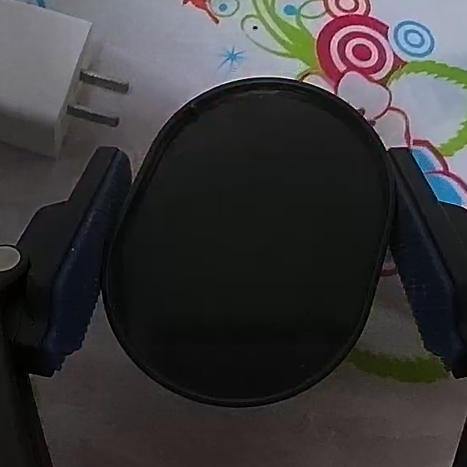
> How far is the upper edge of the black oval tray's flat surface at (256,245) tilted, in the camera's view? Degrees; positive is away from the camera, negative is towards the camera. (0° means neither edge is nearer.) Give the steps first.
Normal (right, down, forward): [-0.08, -0.25, -0.97]
Result: 13
